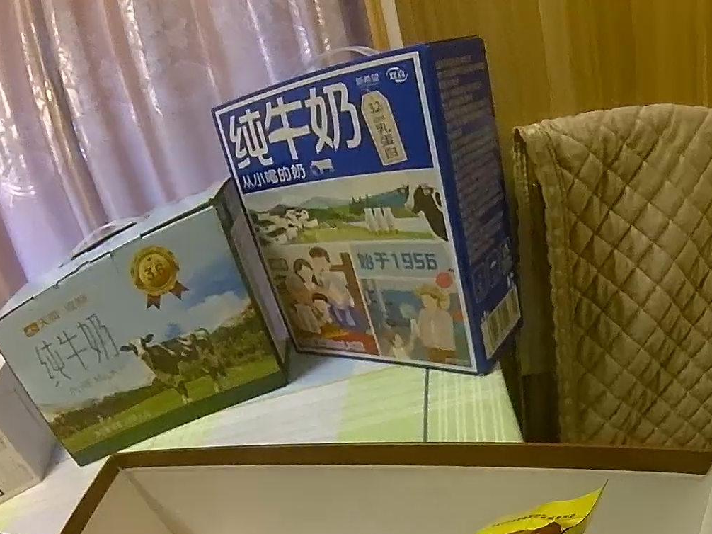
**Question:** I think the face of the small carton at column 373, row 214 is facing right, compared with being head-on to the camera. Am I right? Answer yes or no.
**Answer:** No

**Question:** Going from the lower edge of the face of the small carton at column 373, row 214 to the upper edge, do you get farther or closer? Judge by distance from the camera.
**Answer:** Closer

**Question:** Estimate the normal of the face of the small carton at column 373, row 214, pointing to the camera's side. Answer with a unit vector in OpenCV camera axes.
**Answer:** x=-0.56, y=0.44, z=-0.71

